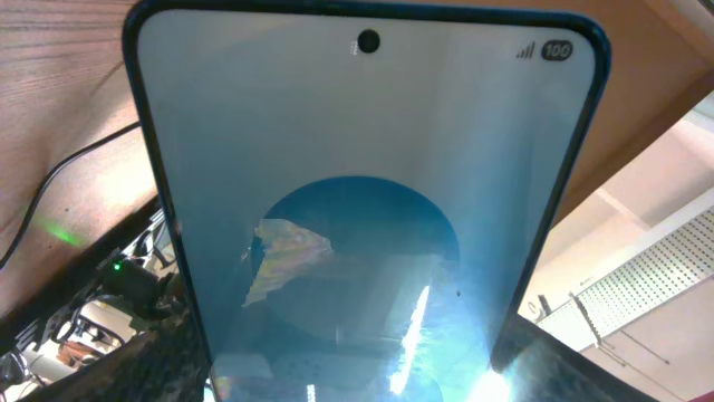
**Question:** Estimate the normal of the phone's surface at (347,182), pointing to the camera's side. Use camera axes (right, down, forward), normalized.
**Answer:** x=-0.02, y=0.47, z=-0.88

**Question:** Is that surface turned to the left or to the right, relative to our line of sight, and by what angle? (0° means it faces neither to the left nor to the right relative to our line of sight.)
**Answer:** 3 deg left

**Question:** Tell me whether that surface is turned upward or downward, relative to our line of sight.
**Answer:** Down

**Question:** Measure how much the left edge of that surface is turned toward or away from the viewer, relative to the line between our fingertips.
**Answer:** 1 deg away

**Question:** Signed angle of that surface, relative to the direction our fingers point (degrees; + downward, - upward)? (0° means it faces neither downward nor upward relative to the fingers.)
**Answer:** 2

